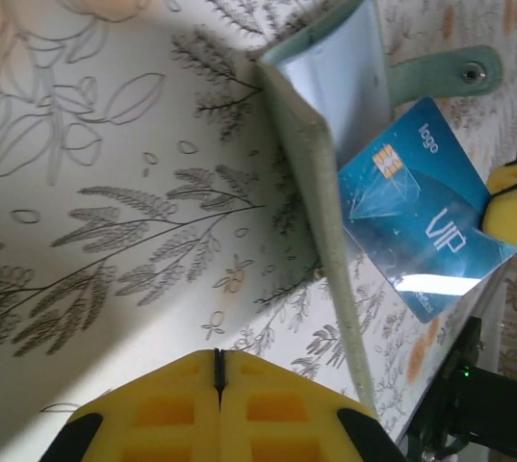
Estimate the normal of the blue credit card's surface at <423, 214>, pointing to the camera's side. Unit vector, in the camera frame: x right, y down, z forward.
(0.27, 0.24, -0.93)
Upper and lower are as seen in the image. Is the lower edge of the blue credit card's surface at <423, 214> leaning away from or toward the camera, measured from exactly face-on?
Away
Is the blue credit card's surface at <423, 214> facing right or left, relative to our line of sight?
Right
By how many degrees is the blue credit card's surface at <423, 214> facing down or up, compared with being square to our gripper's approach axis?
12° up
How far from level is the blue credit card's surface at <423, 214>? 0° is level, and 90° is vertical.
35°
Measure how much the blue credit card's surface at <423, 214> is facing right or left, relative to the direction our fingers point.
10° right
